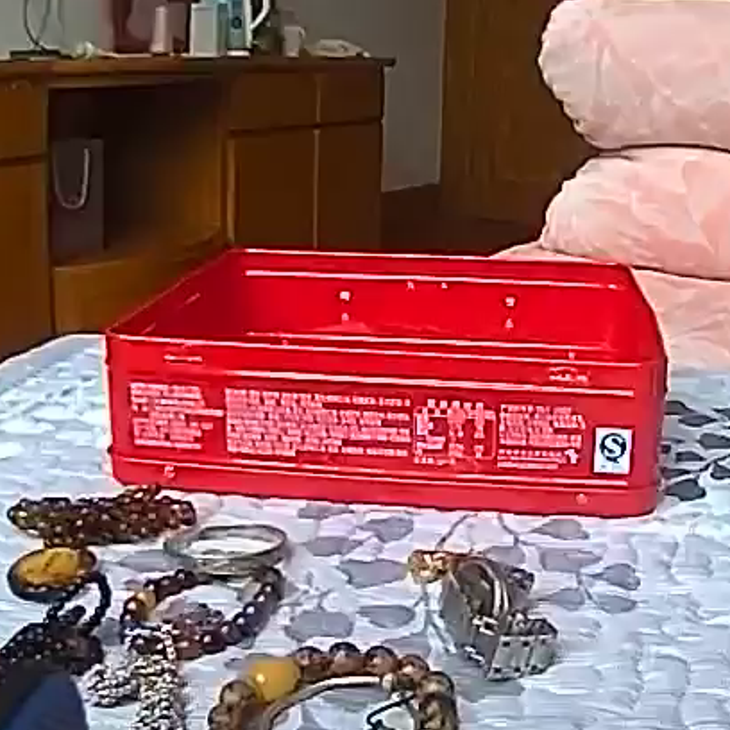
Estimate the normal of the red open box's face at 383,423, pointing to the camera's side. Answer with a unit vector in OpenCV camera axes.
[-0.16, 0.26, -0.95]

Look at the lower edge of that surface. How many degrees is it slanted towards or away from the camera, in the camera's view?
18° away

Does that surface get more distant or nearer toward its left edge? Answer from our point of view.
more distant

